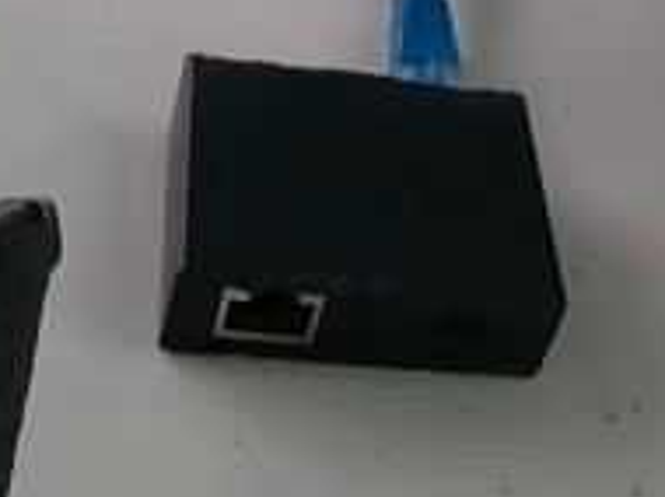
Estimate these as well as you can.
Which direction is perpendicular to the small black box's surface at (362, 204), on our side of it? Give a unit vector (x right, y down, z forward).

[0.25, -0.62, -0.74]

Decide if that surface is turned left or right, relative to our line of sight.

Right.

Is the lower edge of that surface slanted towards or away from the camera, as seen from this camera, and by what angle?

42° towards.

